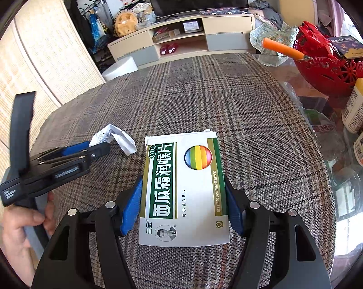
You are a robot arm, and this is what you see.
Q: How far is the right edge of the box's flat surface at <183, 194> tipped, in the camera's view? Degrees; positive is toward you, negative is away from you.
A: 7
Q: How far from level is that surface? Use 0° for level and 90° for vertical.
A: 6°
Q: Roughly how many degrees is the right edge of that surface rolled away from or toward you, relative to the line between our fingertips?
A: 8° toward
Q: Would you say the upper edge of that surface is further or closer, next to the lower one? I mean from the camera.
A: further
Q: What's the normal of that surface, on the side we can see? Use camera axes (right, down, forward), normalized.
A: [-0.13, -0.54, -0.83]
